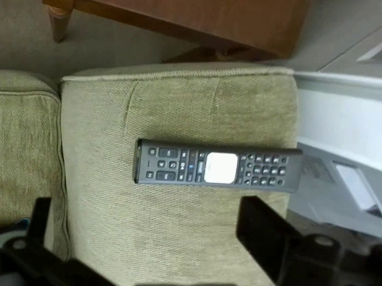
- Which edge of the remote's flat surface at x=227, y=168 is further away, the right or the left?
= The right edge.
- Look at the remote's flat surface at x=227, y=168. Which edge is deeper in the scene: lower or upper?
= The lower edge.
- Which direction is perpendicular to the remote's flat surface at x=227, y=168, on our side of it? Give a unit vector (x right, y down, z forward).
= (0.31, 0.17, -0.93)
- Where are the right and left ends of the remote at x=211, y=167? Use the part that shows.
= x=301, y=175 and x=134, y=160
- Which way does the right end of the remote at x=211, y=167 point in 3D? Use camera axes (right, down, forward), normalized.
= (0.94, 0.10, 0.32)
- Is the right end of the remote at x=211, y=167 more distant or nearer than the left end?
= More distant.
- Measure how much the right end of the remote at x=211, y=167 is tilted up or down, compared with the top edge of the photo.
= Down by 5°.
